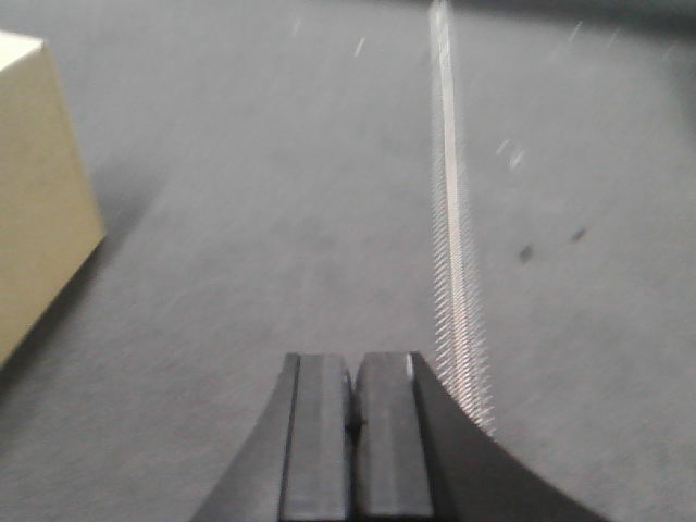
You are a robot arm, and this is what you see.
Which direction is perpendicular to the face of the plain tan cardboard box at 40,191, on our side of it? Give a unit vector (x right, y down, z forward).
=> x=0.98, y=0.17, z=-0.08
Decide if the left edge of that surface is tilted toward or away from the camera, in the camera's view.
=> toward the camera
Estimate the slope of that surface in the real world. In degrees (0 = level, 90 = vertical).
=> 88 degrees
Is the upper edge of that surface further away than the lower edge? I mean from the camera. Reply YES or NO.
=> NO
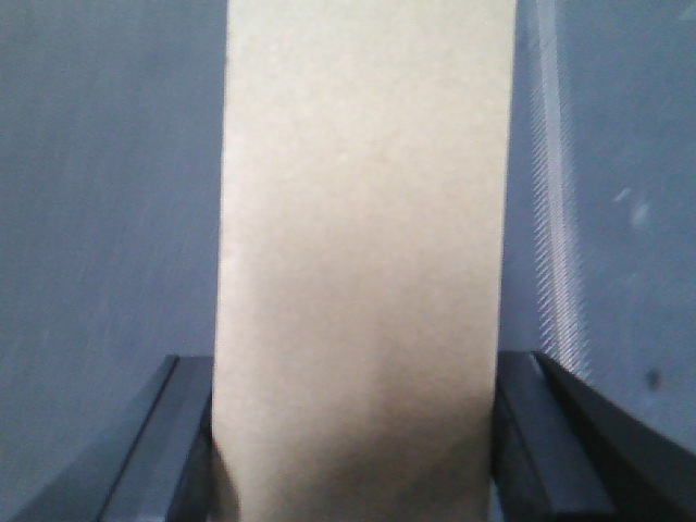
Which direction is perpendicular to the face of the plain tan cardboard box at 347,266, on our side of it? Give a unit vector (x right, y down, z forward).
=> x=0.00, y=0.07, z=-1.00
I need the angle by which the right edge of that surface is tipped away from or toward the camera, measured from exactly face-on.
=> 0 degrees
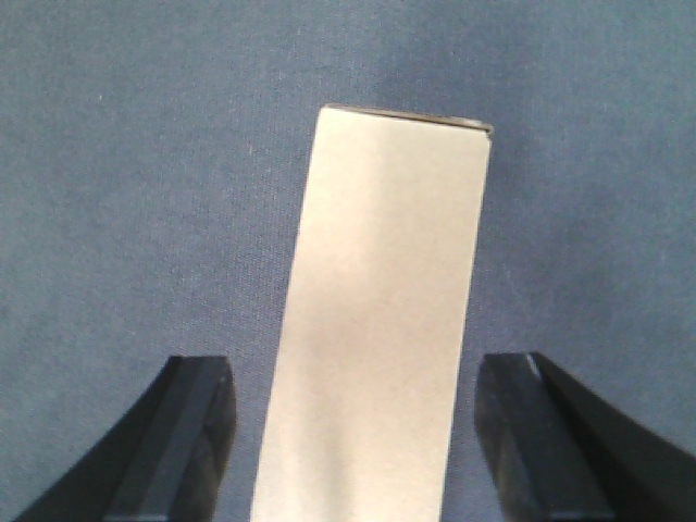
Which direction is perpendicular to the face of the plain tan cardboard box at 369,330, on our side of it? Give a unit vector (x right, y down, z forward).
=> x=-0.02, y=-0.08, z=-1.00
